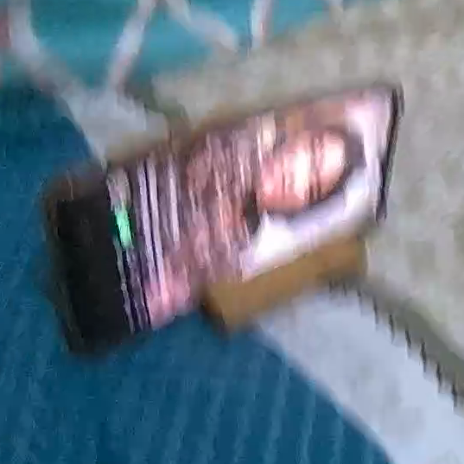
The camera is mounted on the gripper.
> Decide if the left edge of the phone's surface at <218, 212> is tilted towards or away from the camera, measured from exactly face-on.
towards the camera
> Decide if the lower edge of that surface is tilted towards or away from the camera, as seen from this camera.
away from the camera
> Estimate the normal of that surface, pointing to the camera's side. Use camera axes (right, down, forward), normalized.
[0.53, 0.38, -0.75]
